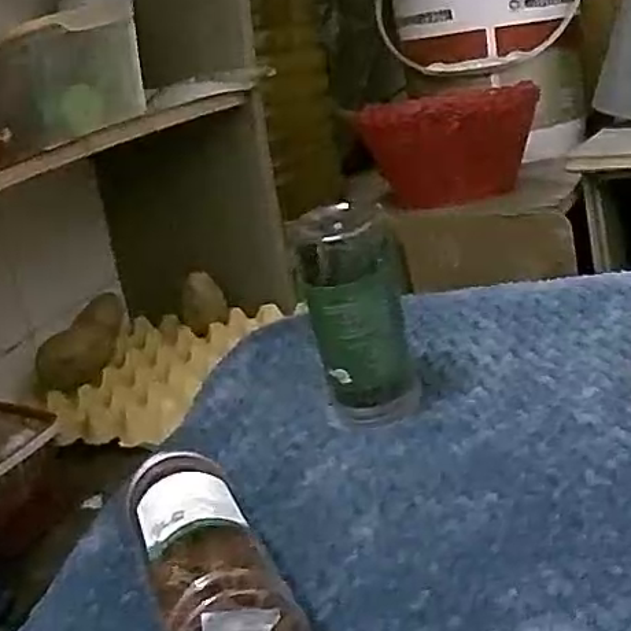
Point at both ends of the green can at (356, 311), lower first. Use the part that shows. (380, 418) and (336, 204)
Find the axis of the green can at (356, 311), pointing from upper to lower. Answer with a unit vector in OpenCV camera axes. x=0.22, y=0.89, z=0.40
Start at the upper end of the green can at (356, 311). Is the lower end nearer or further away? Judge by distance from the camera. further away
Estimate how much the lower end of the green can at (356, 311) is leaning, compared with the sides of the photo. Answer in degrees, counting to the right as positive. 12
